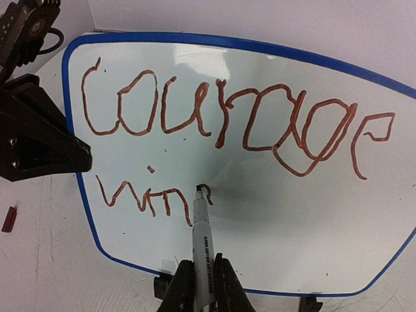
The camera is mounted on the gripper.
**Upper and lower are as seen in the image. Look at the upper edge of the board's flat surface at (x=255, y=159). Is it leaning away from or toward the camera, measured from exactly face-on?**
Toward

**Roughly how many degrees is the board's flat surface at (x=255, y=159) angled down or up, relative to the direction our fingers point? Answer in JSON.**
{"direction": "down", "degrees": 1}

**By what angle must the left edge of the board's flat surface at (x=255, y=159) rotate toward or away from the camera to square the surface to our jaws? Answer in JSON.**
{"turn": "toward", "degrees": 10}

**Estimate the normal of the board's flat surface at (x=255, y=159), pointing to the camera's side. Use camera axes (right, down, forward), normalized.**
x=-0.16, y=0.45, z=-0.88

